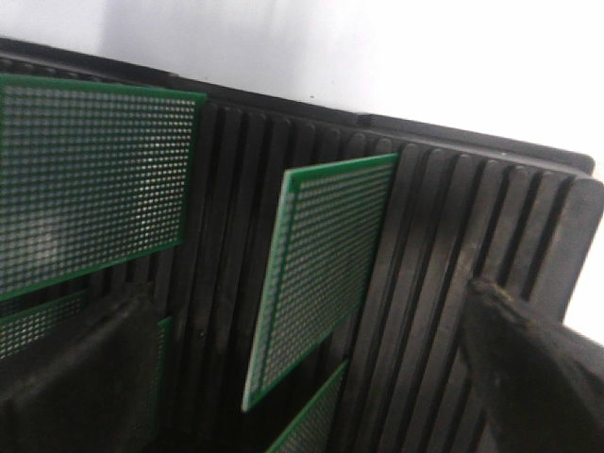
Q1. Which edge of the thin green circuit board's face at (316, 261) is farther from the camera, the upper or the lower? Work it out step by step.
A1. Normal (right, down, forward): x=0.87, y=0.29, z=-0.41
Result: the lower edge

